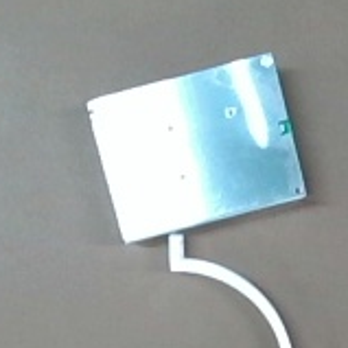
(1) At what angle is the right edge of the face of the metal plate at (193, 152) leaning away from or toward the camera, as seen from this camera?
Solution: 5 deg toward
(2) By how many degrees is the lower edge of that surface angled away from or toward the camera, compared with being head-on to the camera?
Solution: 6 deg toward
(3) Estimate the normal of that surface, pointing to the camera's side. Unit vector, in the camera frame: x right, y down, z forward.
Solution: (-0.11, -0.08, -0.99)
